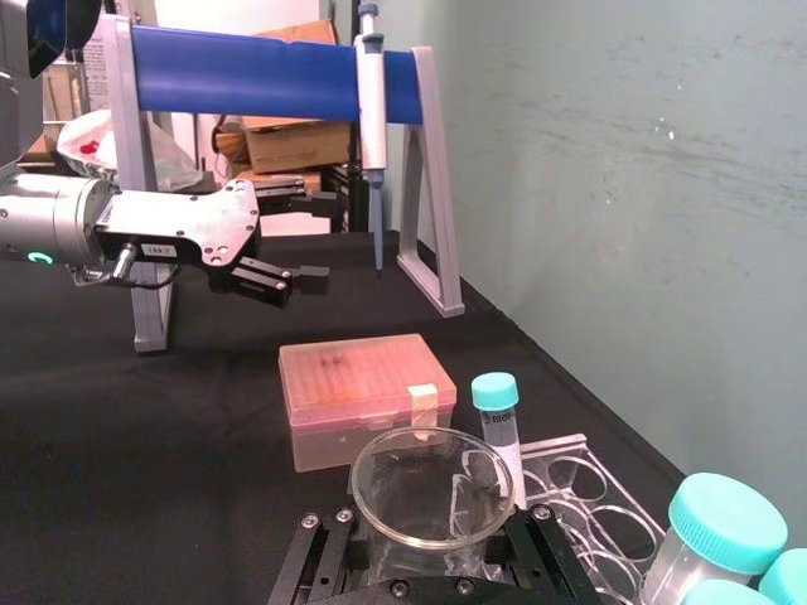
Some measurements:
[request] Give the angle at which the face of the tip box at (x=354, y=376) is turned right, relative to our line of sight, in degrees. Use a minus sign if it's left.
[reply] 4
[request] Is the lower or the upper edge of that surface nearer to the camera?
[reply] the lower edge
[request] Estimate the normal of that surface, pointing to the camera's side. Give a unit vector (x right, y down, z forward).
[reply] [0.09, -0.88, -0.47]
